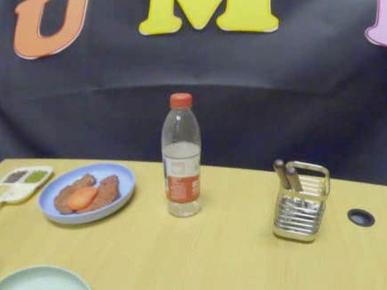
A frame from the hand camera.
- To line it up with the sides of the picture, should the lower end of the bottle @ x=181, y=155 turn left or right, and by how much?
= Turn it 1 degree left
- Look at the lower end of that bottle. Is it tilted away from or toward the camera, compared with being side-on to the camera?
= Away
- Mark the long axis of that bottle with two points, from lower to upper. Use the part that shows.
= x=184, y=217 and x=181, y=93
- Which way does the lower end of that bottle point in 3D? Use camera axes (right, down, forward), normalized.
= [0.01, 0.96, 0.30]
